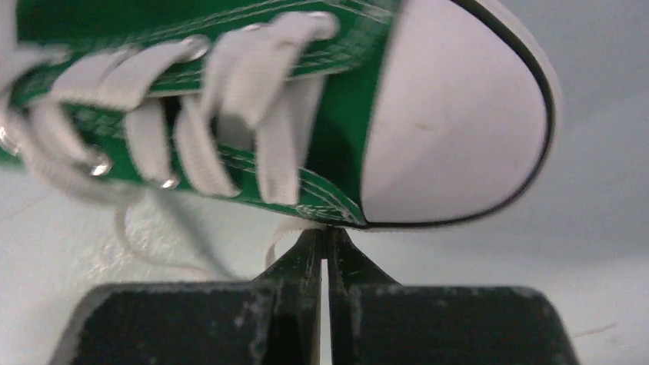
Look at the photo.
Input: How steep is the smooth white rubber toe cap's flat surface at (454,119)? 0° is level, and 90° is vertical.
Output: 4°
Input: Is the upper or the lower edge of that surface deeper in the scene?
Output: lower
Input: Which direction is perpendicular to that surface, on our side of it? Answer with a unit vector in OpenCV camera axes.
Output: x=-0.07, y=0.40, z=-0.92
